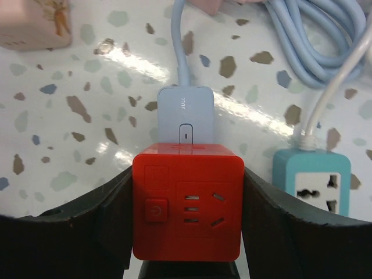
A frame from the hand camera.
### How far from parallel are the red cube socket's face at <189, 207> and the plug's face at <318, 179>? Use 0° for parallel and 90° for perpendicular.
4 degrees

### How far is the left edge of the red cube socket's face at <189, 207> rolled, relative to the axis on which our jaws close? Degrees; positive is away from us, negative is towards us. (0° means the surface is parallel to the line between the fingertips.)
0

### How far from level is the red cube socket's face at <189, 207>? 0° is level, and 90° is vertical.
4 degrees

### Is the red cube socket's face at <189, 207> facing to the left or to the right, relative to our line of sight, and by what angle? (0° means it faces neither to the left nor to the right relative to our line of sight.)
0 degrees

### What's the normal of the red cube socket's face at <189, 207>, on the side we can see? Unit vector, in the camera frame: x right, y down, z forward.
[-0.01, 0.02, -1.00]

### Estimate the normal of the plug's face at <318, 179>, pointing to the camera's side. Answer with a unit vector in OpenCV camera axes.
[-0.07, 0.05, -1.00]

